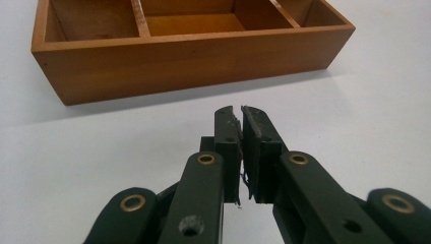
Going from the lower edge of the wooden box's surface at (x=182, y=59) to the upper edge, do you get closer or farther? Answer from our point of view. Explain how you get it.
Normal (right, down, forward): x=0.33, y=0.80, z=-0.51
Result: closer

